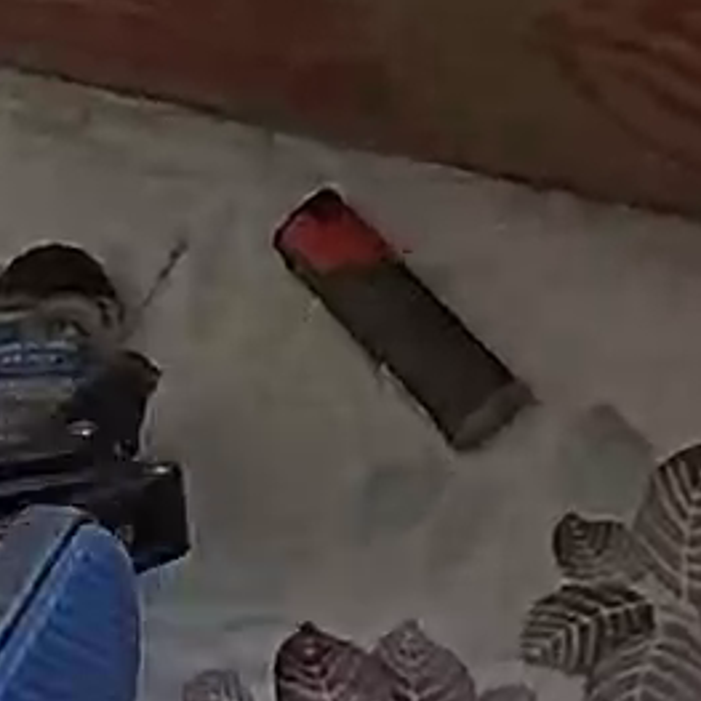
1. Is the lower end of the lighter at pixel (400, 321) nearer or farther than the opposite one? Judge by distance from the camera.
Nearer
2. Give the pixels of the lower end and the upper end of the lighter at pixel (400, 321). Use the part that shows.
(507, 429) and (293, 210)
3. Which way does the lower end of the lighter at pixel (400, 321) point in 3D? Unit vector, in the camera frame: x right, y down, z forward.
[0.56, 0.60, -0.57]
